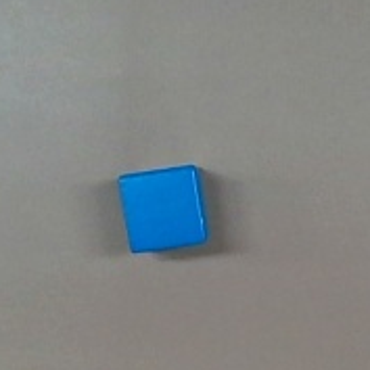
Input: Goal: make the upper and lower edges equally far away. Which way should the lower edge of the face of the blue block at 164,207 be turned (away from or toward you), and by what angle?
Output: 0 degrees
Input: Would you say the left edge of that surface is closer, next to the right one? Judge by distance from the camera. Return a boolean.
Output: False
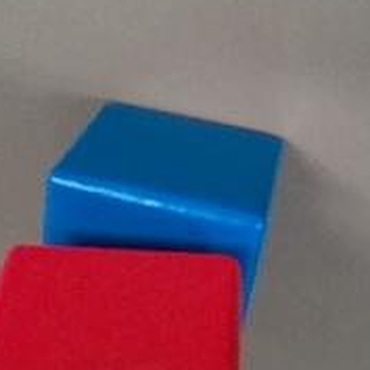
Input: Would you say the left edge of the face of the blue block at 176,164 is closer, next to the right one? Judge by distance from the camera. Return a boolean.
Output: True
